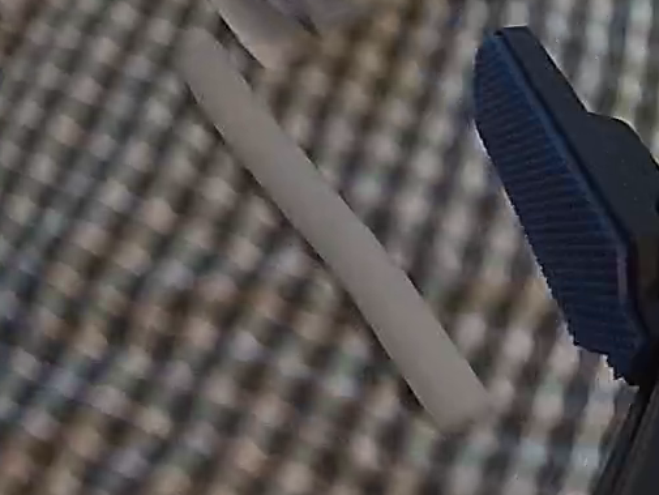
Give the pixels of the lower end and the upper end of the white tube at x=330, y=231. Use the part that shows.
x=484, y=416 and x=184, y=36
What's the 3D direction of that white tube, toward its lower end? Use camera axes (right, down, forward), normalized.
(0.58, 0.78, -0.24)
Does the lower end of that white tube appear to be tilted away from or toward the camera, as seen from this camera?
Toward the camera.
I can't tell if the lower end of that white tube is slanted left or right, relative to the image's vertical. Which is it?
Right.
